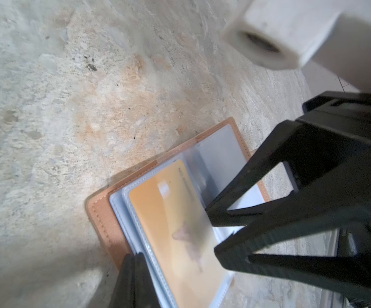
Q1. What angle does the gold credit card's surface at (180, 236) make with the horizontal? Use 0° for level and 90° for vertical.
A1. 1°.

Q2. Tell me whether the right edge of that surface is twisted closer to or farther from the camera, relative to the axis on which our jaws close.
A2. Farther.

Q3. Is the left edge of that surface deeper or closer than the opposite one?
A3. Closer.

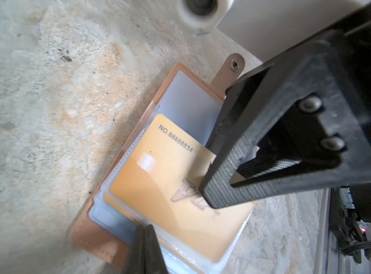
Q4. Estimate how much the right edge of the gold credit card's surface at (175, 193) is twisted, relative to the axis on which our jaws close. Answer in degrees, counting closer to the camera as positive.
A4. -3

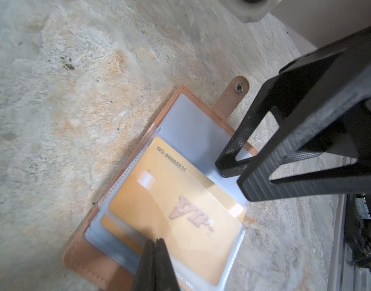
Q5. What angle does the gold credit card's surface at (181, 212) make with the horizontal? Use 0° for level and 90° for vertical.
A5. 12°.

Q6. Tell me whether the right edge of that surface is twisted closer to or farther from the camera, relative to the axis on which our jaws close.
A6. Farther.

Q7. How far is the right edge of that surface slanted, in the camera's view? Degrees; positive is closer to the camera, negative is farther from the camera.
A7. -26

